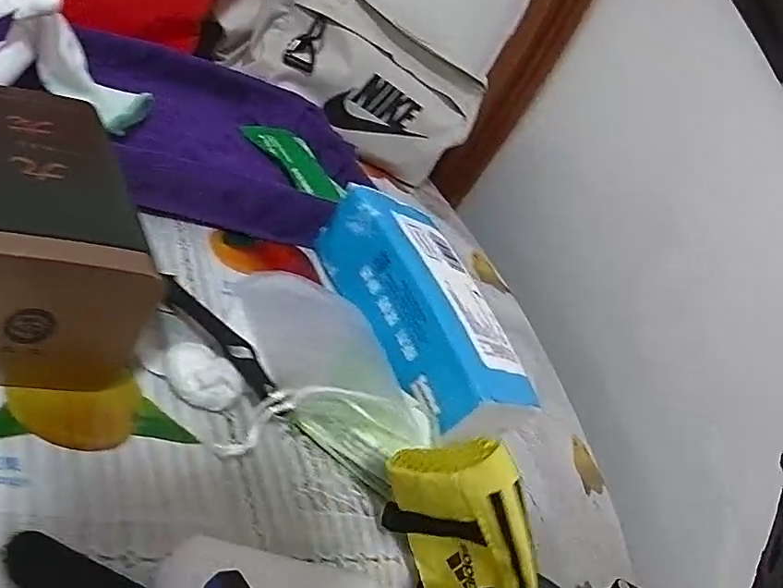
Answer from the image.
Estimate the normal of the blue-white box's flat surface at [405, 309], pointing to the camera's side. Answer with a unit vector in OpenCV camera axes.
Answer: [-0.64, -0.09, -0.76]
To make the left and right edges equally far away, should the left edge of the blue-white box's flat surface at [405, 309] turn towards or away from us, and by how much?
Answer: turn it 39 degrees towards us
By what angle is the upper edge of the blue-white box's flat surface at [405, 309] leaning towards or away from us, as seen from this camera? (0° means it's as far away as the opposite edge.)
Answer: 6 degrees away
